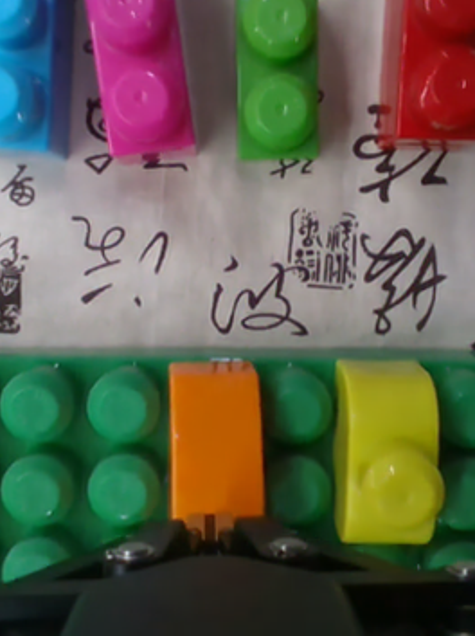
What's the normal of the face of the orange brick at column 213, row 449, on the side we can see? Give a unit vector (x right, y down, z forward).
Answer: x=0.00, y=-0.10, z=-1.00
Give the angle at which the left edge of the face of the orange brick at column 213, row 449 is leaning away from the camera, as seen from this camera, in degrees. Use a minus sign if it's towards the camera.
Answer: 2
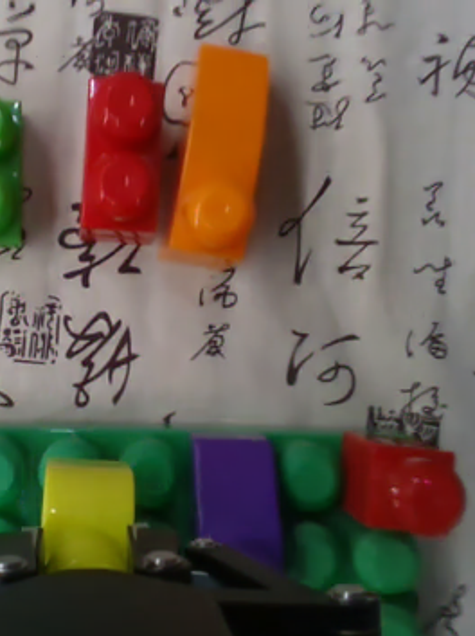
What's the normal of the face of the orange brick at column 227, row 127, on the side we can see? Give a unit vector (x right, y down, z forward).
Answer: x=0.24, y=-0.31, z=-0.92
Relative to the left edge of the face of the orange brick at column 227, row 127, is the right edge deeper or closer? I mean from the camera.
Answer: Deeper
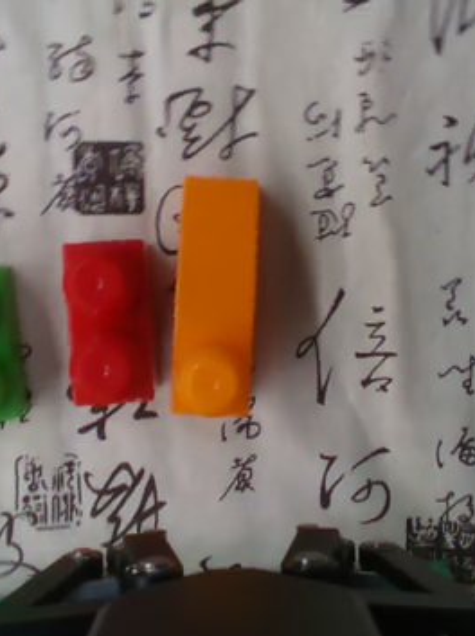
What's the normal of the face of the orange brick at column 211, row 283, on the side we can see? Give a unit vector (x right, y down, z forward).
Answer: x=0.07, y=-0.19, z=-0.98
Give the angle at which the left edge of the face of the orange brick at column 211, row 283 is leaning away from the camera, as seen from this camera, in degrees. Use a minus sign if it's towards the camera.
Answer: -2
